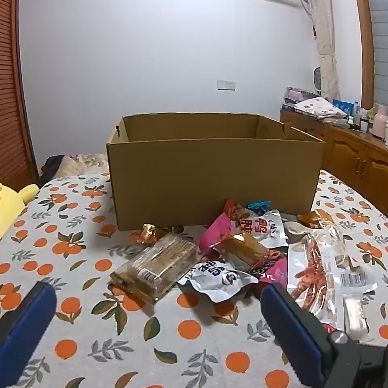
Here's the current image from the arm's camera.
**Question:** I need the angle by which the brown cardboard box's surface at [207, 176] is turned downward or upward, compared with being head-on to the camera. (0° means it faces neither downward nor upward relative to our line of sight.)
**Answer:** Downward by 25°

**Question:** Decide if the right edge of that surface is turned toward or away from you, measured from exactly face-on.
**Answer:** Away from me

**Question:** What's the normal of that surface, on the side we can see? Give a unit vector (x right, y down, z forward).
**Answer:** (0.20, 0.48, -0.86)

